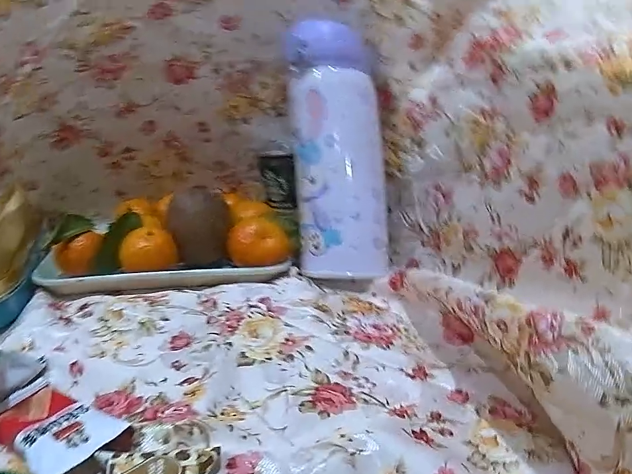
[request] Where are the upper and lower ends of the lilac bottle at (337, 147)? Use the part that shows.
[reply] (319, 19) and (344, 278)
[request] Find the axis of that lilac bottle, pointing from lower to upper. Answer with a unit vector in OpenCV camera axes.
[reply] (-0.02, -1.00, 0.01)
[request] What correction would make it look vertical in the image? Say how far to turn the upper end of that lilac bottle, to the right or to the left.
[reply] turn it right by 5°
